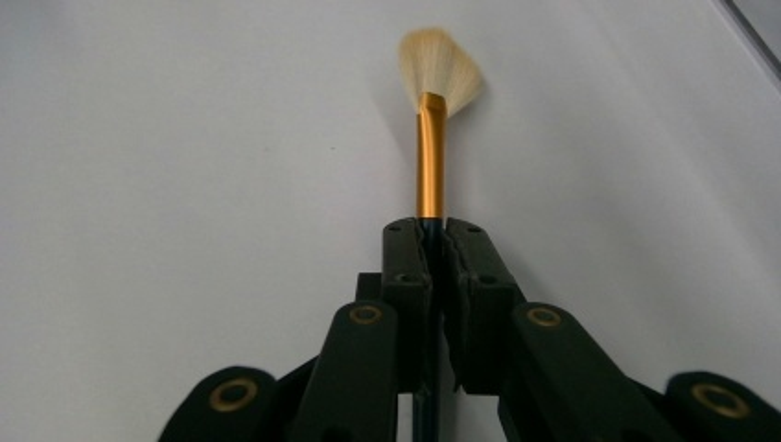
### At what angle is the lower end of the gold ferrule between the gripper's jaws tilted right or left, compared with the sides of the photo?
0 degrees.

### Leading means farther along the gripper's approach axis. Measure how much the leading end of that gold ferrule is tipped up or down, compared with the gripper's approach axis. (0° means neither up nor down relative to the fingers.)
Up by 74 degrees.

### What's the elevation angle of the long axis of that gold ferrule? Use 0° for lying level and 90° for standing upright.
15 degrees.

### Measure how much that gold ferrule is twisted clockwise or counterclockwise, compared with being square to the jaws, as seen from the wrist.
0 degrees.

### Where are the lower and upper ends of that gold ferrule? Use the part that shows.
(x=430, y=216) and (x=431, y=92)

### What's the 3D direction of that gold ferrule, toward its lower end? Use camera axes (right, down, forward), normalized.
[0.00, 1.00, 0.04]

